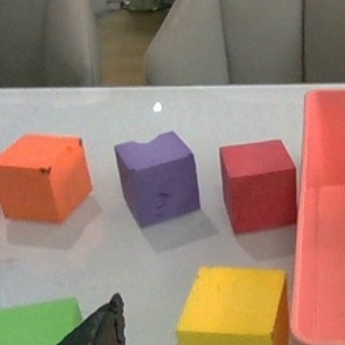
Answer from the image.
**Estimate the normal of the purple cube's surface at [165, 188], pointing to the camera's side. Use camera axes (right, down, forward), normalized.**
[0.31, 0.45, -0.84]

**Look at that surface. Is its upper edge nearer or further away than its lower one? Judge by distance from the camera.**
Nearer

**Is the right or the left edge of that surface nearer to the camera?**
Left

